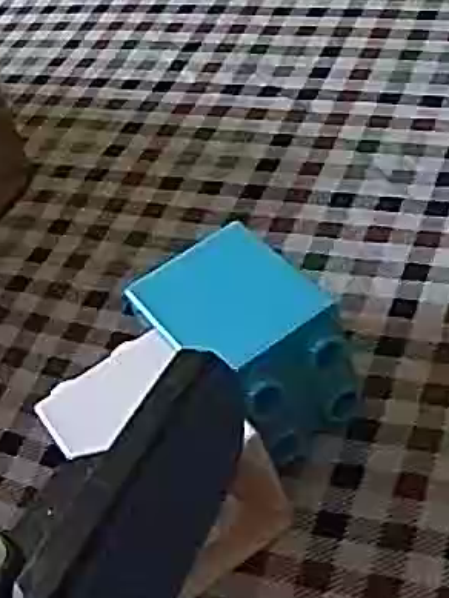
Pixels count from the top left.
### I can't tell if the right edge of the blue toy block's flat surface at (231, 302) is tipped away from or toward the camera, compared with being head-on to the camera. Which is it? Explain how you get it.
Normal (right, down, forward): x=-0.26, y=-0.69, z=-0.68
Result: toward the camera

